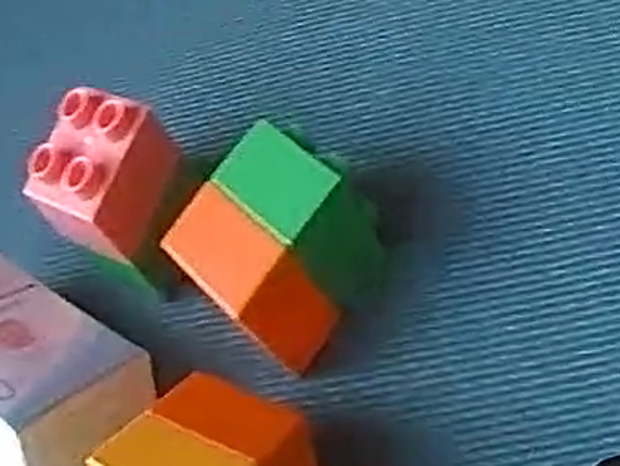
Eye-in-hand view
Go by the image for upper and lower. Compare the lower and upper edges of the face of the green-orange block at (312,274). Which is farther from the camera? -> lower
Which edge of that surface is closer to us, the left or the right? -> left
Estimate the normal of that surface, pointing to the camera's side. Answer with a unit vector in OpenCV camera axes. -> [0.62, 0.42, -0.66]
